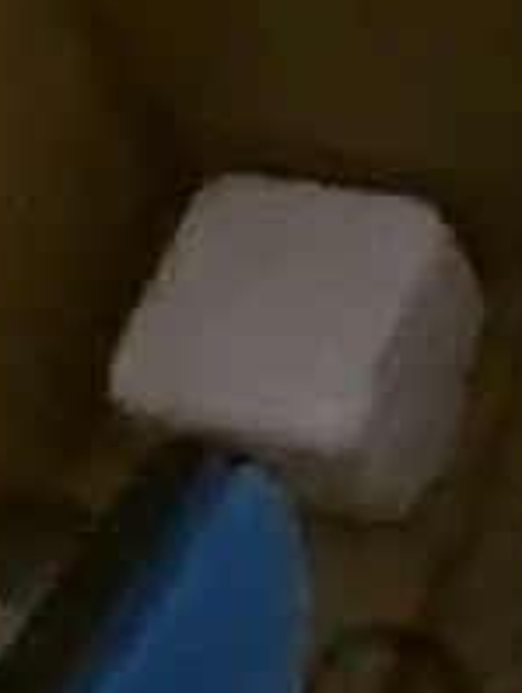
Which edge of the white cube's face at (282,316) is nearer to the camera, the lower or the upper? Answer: the lower edge
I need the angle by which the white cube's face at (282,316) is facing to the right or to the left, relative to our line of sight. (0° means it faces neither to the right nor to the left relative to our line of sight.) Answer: 20° to the left
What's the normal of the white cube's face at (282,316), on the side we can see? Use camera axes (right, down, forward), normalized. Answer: [-0.30, -0.50, -0.81]
